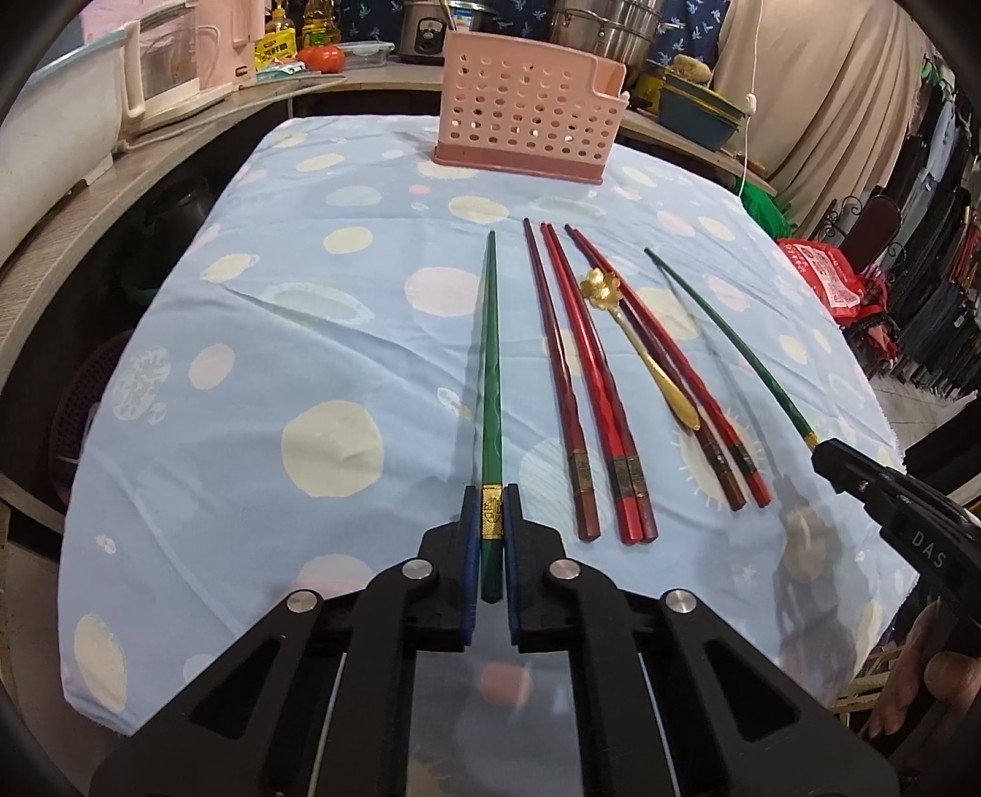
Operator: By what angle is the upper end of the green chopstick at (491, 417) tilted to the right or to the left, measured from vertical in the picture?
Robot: 0°
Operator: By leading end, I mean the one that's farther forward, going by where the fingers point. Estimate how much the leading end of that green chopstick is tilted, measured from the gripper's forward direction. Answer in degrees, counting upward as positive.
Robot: 33
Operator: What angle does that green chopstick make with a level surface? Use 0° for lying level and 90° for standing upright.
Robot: 8°
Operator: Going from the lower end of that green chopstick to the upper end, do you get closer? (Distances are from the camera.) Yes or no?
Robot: No
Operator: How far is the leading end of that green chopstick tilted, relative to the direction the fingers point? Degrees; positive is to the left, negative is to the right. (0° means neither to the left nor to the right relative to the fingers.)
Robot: 0
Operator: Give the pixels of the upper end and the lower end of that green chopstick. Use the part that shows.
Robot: (490, 230) and (492, 602)
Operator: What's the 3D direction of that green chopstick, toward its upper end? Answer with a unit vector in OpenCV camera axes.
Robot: x=0.00, y=-0.75, z=0.67
